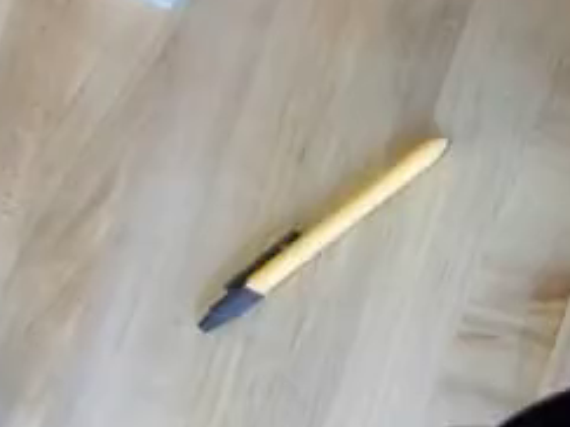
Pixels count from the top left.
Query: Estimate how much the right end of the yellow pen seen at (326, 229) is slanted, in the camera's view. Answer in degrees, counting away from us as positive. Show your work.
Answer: Ends: right (447, 142); left (197, 324)
Axis, left to right (right, down, forward): x=0.74, y=-0.60, z=-0.32
Result: -18
